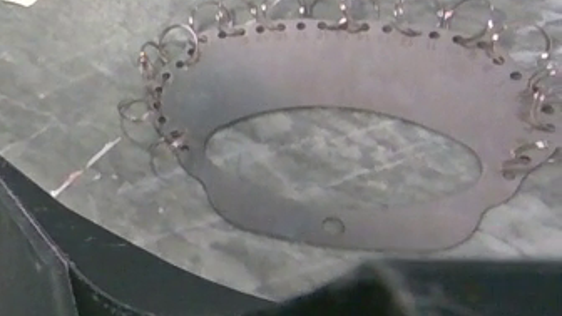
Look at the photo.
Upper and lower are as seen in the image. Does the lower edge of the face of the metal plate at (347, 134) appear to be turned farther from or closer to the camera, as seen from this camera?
Closer
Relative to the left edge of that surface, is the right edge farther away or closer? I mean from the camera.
Farther away
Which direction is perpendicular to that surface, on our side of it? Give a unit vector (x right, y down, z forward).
x=0.07, y=-0.33, z=-0.94
